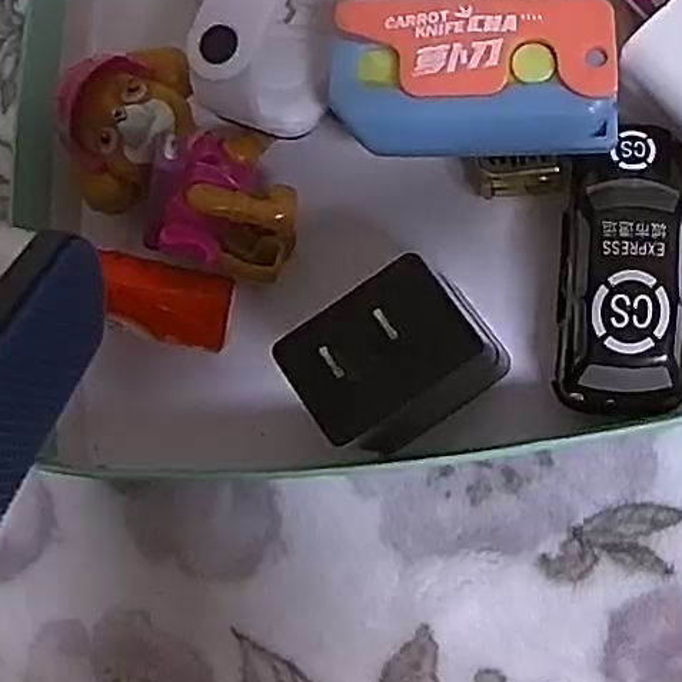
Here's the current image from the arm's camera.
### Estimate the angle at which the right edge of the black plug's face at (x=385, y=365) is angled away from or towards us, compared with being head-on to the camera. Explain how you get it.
Normal (right, down, forward): (-0.13, -0.01, -0.99)
Result: 5° towards

